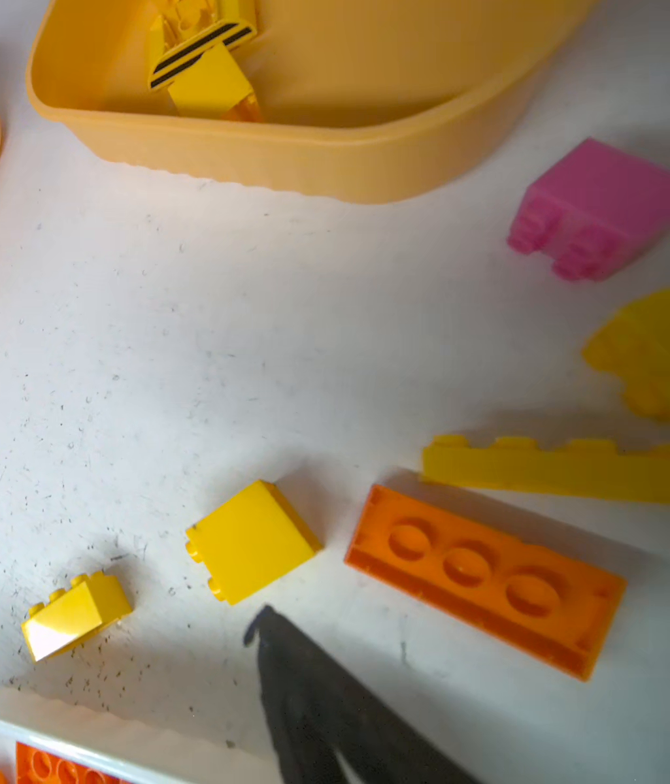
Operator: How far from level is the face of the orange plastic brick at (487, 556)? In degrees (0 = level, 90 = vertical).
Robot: 5°
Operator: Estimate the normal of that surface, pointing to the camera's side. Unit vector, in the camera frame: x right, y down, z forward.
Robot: x=-0.16, y=-0.19, z=-0.97
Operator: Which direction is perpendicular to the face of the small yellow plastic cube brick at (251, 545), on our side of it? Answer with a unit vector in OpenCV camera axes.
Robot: x=-0.06, y=-0.19, z=-0.98
